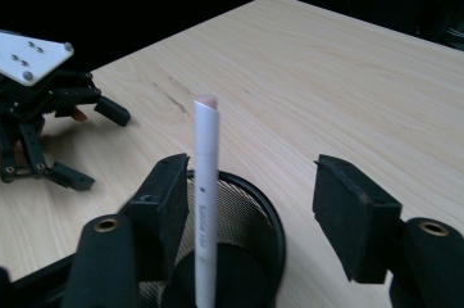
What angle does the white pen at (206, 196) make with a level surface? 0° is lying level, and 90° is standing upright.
62°

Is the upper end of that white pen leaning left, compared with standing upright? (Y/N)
N

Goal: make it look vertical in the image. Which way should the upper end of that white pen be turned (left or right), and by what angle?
turn it left by 1°

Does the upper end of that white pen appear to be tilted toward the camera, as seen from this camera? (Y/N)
Y

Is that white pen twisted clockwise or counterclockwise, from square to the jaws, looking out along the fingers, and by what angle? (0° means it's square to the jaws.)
clockwise by 2°

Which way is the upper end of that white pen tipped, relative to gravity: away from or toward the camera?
away

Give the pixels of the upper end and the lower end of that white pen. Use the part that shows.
(207, 95) and (204, 307)

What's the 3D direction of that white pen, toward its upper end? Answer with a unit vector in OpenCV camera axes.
x=0.05, y=-0.93, z=-0.37

